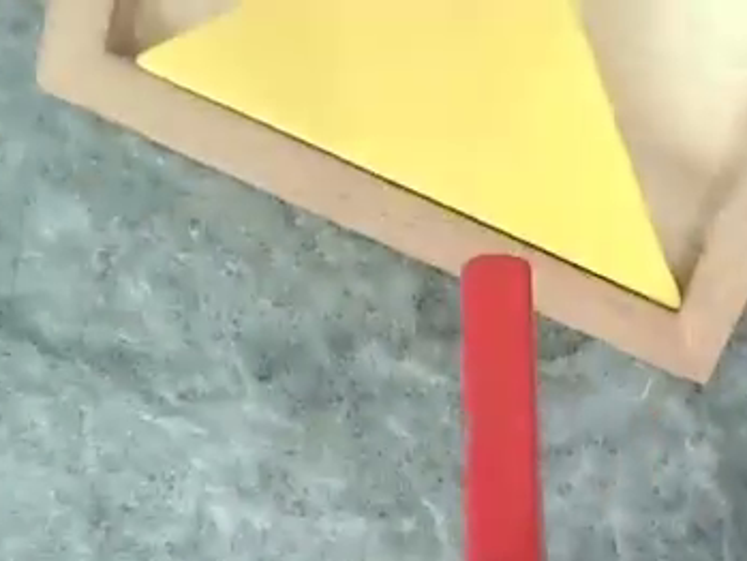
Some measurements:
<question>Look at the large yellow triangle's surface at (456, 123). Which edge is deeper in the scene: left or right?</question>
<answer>the left edge</answer>
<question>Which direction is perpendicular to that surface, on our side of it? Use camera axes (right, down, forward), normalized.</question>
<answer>x=-0.24, y=0.14, z=-0.96</answer>
